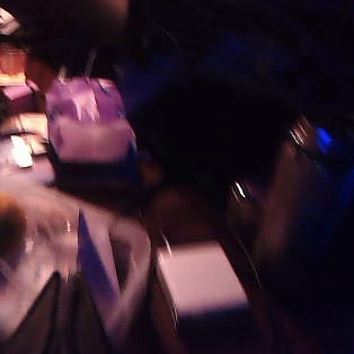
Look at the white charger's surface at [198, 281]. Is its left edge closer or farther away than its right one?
closer

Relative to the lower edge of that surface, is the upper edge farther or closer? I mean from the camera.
farther

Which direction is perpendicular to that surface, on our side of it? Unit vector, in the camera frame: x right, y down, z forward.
[0.15, -0.77, -0.62]

